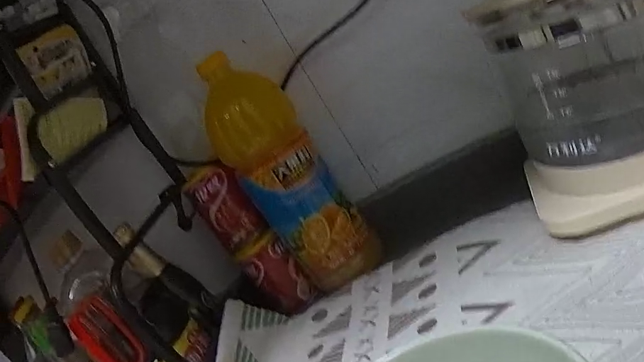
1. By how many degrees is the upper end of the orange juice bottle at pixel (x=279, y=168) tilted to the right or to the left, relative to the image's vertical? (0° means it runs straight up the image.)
33° left.
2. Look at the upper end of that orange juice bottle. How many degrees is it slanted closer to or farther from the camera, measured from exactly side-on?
5° closer.
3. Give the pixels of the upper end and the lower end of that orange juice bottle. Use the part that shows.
(x=209, y=55) and (x=356, y=281)
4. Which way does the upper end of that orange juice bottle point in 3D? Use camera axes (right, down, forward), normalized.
x=-0.55, y=-0.82, z=-0.15
